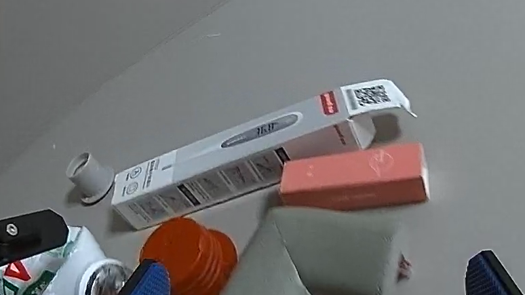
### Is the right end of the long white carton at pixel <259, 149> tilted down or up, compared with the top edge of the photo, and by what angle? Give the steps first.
Ends: right <405, 88>; left <114, 212>
Result: up by 23 degrees

